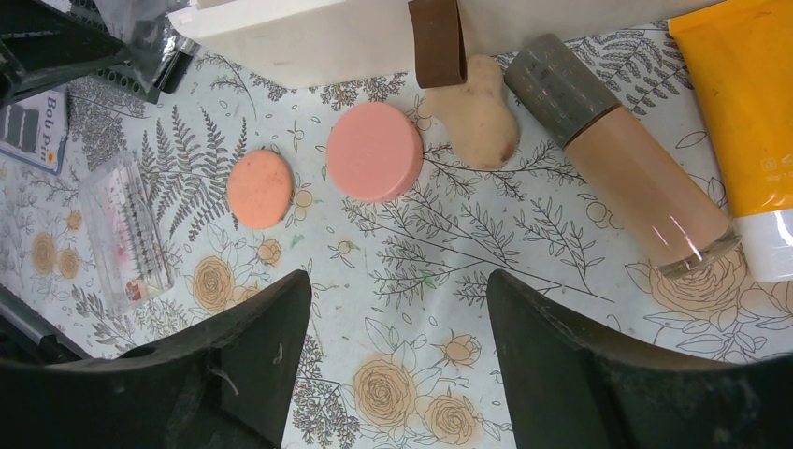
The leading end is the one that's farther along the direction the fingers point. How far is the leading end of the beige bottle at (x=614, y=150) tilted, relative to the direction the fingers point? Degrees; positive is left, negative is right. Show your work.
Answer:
Ends: upper (x=524, y=49); lower (x=712, y=262)
Axis, lower to upper (right, down, forward): x=-0.56, y=-0.80, z=0.23
Fingers: x=0.01, y=-0.76, z=0.65
Result: 37
